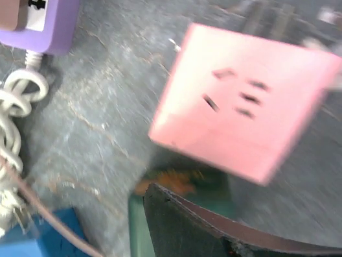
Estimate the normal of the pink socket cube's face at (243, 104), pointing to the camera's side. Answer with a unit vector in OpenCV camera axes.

[-0.12, 0.17, -0.98]

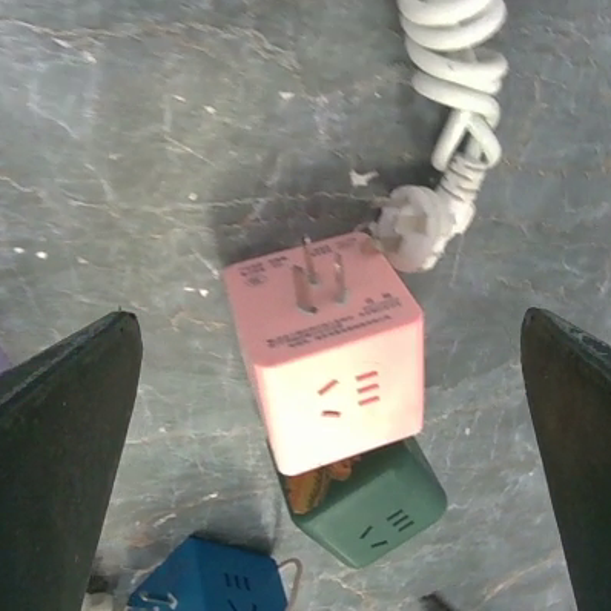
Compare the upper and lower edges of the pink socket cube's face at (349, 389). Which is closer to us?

The upper edge

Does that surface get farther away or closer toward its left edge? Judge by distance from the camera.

Closer

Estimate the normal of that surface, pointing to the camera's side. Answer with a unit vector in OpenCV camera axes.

[0.30, 0.59, -0.75]

